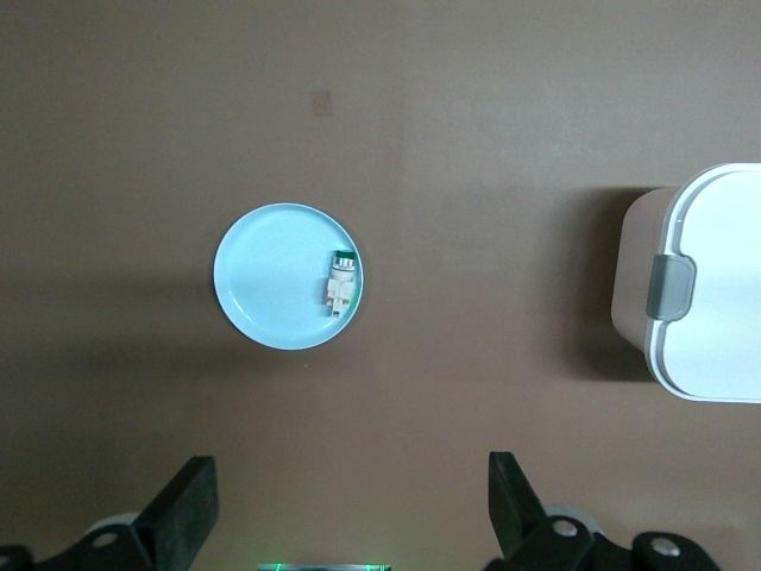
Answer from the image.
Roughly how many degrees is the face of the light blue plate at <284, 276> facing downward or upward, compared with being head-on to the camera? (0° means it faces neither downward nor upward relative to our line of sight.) 9 degrees down
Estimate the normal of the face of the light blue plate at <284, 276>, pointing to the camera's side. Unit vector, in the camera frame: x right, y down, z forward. [0.03, 0.18, -0.98]
